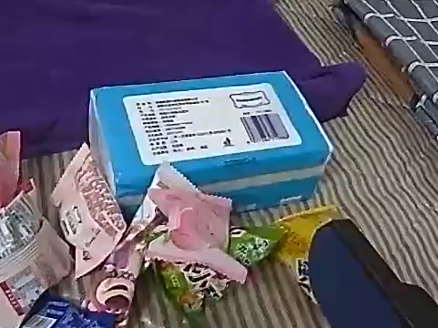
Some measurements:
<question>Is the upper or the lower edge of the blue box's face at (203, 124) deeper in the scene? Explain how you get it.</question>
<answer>Normal (right, down, forward): x=0.19, y=-0.65, z=-0.73
Result: upper</answer>
